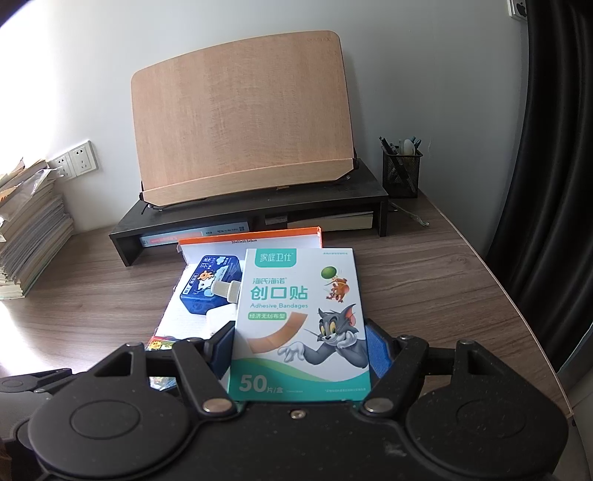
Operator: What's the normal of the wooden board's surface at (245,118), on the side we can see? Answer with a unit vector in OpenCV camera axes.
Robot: x=-0.01, y=0.32, z=-0.95
